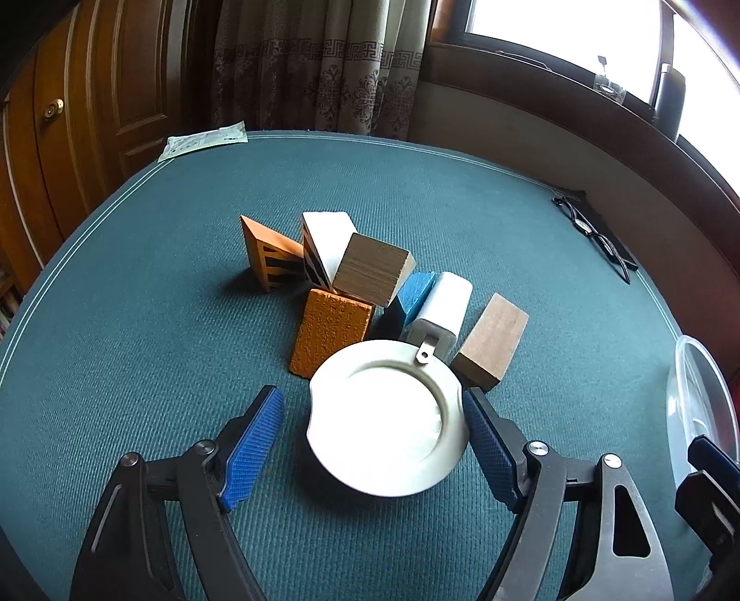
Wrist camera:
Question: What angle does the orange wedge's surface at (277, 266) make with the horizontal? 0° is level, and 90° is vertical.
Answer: 89 deg

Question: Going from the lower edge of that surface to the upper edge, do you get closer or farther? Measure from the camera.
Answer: Closer

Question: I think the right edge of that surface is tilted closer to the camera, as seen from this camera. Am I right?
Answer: Nope

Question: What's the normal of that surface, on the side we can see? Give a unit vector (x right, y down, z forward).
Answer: x=0.62, y=0.63, z=-0.47

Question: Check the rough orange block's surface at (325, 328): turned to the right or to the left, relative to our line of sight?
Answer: To the left

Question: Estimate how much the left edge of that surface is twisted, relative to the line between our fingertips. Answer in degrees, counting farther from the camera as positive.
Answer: 7

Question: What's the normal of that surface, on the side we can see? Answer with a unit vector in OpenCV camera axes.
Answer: x=-0.10, y=0.02, z=-0.99

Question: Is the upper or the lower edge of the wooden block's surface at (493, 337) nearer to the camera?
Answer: The lower edge

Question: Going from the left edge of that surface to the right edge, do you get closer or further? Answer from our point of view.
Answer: Further

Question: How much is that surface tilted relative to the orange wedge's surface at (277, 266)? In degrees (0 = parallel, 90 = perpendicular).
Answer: 88 deg

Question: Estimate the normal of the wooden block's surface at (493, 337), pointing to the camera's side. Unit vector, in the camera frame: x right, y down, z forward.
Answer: x=0.14, y=-0.65, z=-0.74

